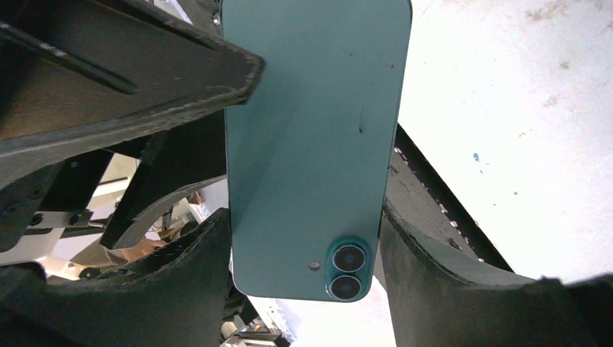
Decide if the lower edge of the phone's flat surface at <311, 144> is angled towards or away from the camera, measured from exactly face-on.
Away

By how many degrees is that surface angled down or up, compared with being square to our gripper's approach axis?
29° up

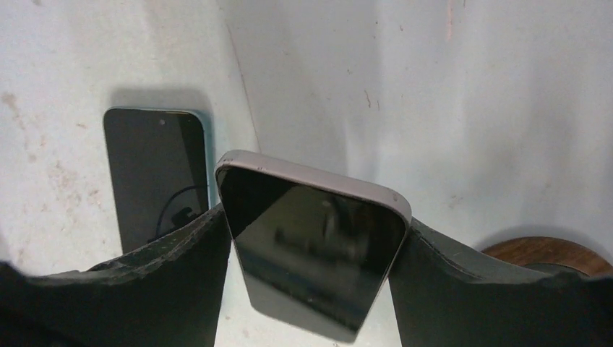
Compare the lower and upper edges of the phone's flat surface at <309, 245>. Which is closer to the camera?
Upper

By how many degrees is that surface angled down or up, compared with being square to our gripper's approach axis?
11° up

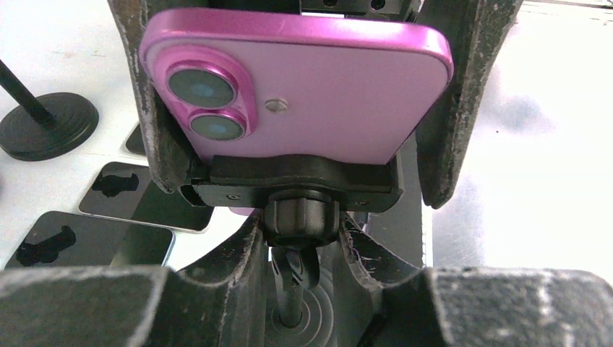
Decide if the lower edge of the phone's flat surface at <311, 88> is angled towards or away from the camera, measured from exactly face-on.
Away

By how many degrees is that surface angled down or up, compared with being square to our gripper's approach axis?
14° down

